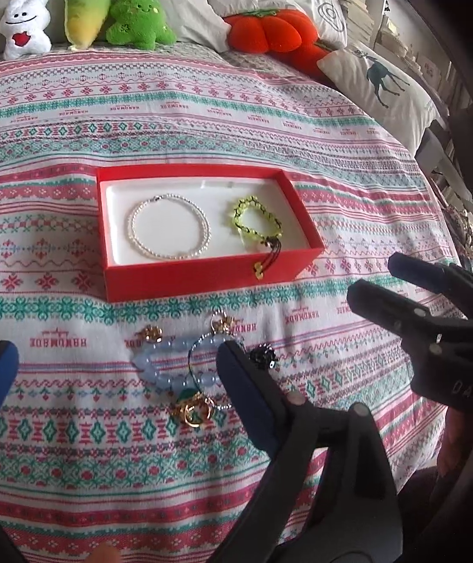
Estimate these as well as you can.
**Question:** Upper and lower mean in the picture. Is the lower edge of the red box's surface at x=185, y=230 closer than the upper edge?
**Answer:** yes

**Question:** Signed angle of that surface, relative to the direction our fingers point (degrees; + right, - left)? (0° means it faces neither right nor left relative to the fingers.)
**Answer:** -1

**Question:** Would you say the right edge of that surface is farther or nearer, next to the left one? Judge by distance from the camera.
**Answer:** farther

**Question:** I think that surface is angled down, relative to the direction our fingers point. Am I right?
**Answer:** no

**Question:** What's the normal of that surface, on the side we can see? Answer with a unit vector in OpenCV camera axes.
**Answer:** (0.41, -0.37, -0.84)

